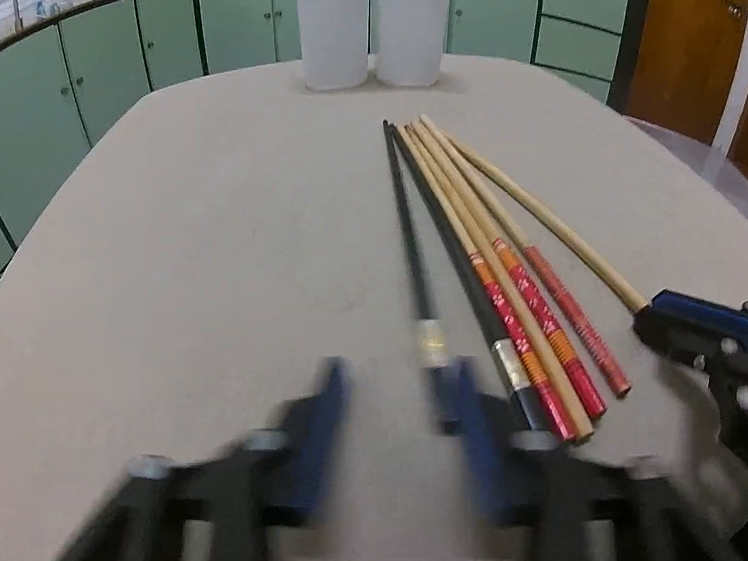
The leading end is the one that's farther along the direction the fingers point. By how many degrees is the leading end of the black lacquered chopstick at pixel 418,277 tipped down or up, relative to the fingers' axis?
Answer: up by 30 degrees
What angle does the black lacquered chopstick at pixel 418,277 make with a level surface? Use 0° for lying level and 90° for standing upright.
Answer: 1 degree
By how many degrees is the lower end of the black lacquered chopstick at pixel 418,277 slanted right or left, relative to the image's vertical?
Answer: right by 12 degrees
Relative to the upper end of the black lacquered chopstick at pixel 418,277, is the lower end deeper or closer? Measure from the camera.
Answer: closer
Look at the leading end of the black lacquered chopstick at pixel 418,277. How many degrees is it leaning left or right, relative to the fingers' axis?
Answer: left by 8 degrees
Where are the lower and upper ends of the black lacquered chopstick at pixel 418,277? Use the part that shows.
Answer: 450,432 and 383,121
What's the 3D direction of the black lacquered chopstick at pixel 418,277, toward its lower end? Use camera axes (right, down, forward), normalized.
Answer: x=0.07, y=0.72, z=-0.69
